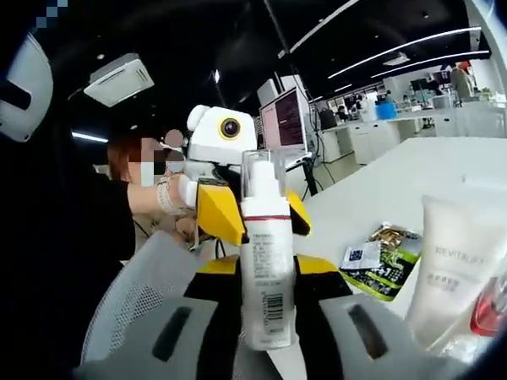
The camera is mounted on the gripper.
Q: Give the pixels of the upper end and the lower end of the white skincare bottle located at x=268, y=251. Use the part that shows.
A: x=266, y=150 and x=270, y=349
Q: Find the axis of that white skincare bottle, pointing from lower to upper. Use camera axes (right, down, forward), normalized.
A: [0.02, -0.89, 0.45]
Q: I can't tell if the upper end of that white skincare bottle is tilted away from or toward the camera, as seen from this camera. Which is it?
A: away from the camera
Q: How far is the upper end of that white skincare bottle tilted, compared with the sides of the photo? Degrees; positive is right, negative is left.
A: -1
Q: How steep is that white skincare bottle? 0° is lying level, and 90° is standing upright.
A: 43 degrees
